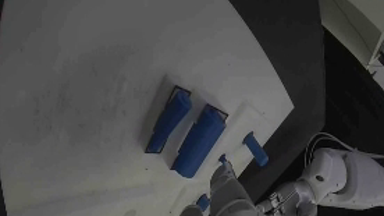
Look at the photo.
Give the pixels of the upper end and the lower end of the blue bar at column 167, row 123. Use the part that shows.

column 186, row 92 and column 149, row 154

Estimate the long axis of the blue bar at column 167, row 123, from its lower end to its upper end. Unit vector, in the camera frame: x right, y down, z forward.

[0.59, -0.69, -0.43]

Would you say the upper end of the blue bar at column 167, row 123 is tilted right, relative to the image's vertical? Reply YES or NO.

YES

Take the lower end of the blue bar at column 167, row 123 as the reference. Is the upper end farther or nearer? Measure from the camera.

nearer

